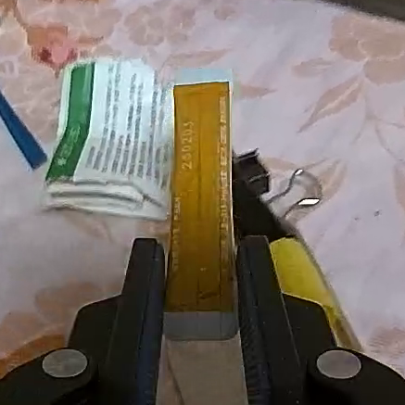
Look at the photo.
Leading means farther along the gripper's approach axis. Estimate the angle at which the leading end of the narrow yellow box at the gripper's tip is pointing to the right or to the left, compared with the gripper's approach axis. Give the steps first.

Ends: upper x=205, y=81; lower x=199, y=339
Axis, lower to upper (right, down, forward): [0.02, -0.84, 0.55]
Fingers: [-0.02, -0.41, 0.91]
Result: Right by 2 deg

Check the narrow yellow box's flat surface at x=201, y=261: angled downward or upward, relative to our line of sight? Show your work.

Normal (right, down, forward): [-0.21, -0.61, -0.77]
Result: Up

